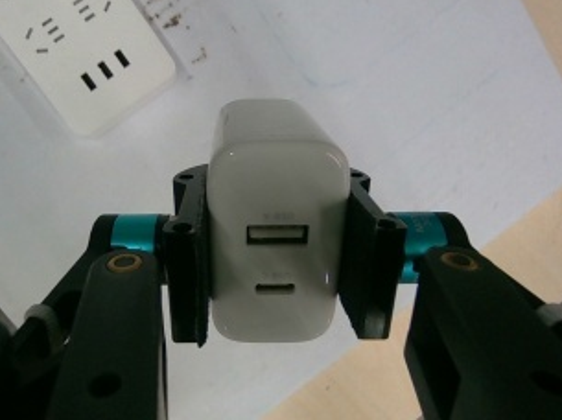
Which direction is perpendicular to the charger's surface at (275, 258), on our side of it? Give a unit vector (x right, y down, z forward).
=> x=0.14, y=0.34, z=-0.93
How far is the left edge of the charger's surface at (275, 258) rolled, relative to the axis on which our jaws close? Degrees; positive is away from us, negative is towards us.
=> -1
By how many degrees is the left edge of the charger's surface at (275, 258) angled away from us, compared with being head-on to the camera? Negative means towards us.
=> -8
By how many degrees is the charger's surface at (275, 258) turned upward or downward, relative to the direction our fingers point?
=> 0°
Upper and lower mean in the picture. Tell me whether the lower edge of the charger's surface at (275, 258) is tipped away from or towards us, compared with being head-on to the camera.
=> Away
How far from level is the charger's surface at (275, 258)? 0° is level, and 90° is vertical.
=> 15°
